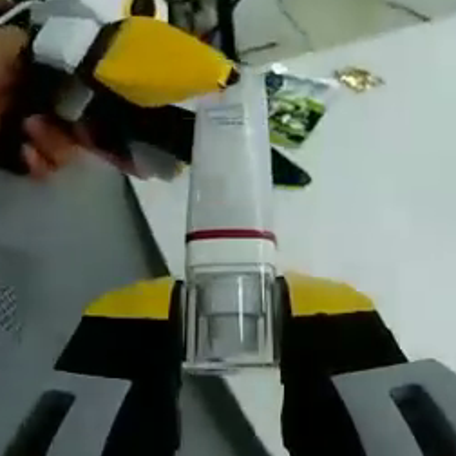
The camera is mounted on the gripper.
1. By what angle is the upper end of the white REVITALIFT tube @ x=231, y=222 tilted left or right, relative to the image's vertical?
1° right
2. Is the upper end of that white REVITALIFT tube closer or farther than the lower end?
farther
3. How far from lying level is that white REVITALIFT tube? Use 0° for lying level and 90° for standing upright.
17°
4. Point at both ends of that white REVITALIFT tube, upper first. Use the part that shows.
x=233, y=69 and x=228, y=373
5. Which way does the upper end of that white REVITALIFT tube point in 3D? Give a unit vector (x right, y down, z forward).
(0.02, -0.94, 0.35)
